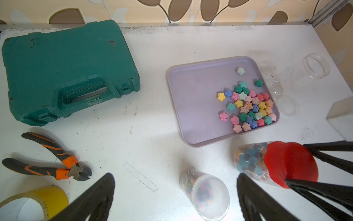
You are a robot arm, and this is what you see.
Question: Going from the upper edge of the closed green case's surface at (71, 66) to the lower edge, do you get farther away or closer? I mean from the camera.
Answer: closer

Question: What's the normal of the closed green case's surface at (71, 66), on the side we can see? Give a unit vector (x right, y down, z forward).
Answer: x=0.16, y=-0.30, z=-0.94

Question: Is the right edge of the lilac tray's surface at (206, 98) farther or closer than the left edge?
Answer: farther

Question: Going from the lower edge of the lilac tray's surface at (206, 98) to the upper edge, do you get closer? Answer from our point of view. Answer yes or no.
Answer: no

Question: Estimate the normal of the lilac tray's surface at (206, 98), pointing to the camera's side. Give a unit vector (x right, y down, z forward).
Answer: x=0.15, y=-0.30, z=-0.94

